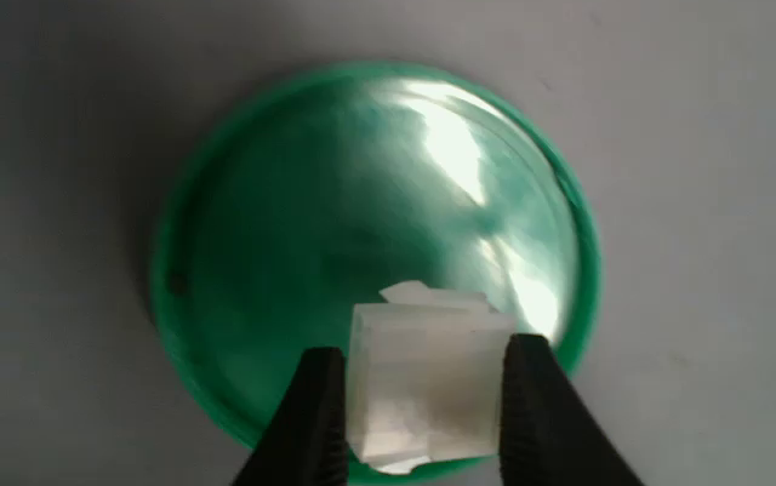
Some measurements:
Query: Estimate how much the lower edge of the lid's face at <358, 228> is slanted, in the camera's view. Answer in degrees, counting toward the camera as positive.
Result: -19
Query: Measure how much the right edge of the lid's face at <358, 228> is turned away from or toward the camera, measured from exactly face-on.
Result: Away from the camera by 3°
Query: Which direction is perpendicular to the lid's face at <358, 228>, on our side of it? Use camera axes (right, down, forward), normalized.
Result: [0.09, 0.34, -0.93]
